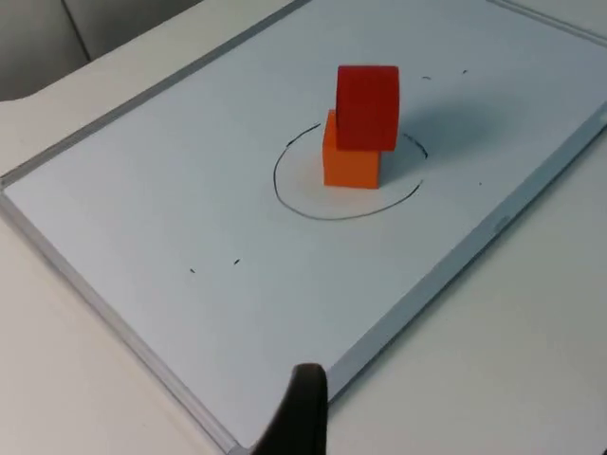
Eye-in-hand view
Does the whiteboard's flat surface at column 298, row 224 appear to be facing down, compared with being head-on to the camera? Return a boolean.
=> false
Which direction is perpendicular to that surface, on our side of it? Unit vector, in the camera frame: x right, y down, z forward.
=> (-0.08, -0.63, -0.77)
